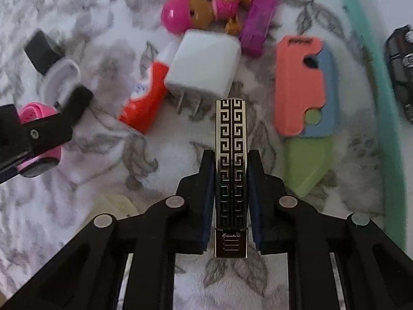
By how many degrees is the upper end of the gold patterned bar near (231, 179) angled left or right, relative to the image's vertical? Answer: 0°.
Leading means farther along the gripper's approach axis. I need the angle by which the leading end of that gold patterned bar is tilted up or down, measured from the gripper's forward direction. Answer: 57° up.
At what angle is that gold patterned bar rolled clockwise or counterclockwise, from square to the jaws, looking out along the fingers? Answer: 0°.
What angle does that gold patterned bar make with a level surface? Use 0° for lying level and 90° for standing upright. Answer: 5°.
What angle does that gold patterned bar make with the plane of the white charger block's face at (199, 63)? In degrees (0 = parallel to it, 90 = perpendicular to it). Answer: 3°.
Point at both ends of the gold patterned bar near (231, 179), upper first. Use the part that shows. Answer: (231, 98) and (231, 258)
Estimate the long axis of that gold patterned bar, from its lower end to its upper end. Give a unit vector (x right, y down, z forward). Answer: x=0.02, y=-1.00, z=0.06
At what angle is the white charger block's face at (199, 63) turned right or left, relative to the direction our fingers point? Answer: 10° left.
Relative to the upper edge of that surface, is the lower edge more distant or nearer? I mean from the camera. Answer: Nearer.
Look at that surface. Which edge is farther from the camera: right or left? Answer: The left edge.
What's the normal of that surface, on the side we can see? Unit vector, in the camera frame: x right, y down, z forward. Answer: x=-0.22, y=-0.12, z=-0.97
